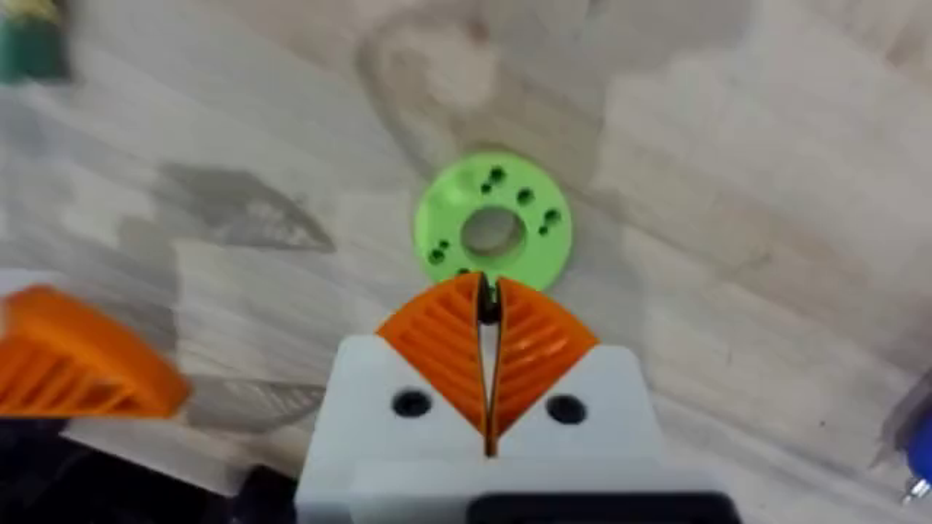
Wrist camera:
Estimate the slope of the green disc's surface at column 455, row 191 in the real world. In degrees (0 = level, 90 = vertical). 3 degrees.
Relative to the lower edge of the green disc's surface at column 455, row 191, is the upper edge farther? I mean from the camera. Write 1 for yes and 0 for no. 0
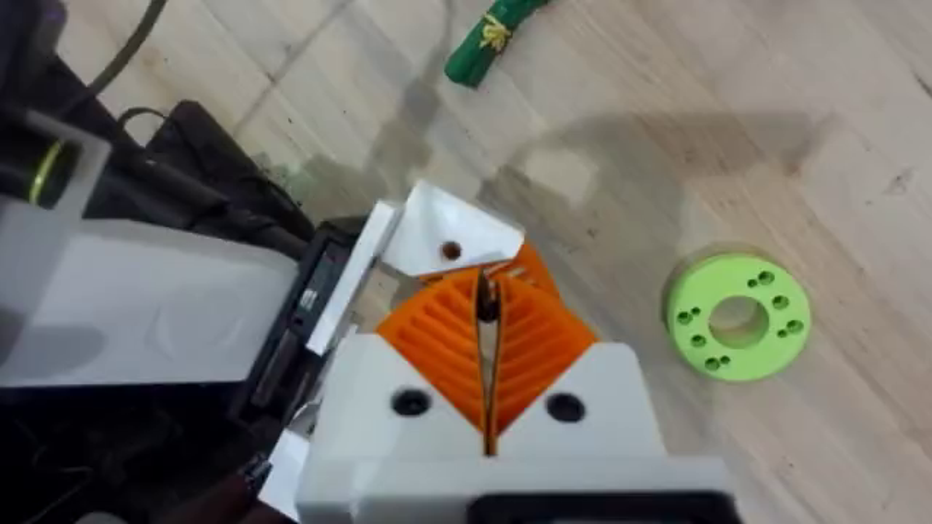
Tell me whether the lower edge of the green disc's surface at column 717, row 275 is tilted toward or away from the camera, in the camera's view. Away.
